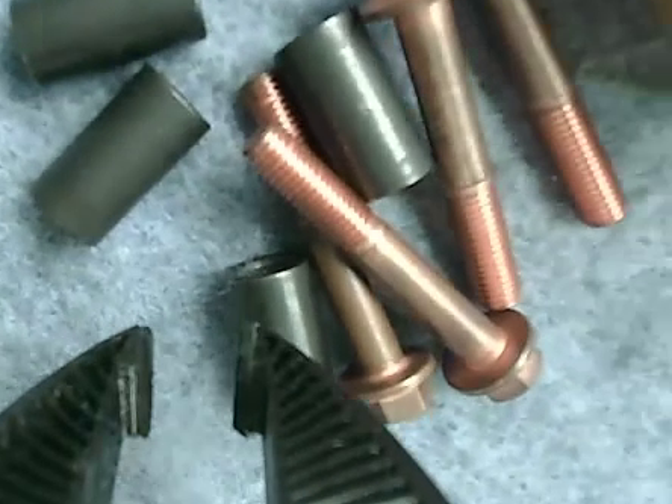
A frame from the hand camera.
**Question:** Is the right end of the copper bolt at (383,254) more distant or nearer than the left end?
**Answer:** more distant

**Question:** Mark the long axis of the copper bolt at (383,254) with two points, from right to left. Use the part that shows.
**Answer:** (527,388) and (255,136)

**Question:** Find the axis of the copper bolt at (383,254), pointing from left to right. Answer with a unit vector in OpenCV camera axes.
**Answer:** (0.69, 0.64, 0.34)

